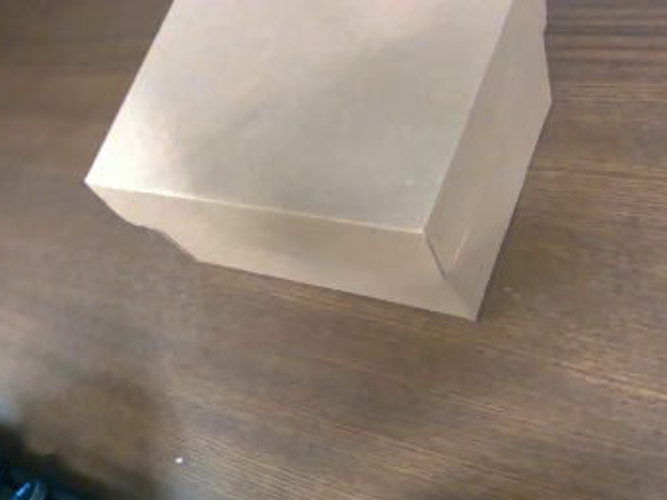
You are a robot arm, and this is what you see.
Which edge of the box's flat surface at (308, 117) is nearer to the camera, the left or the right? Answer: The right edge.
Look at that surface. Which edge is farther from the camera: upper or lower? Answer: The upper edge.
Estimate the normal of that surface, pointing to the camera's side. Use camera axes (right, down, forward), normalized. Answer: (-0.39, -0.45, -0.80)
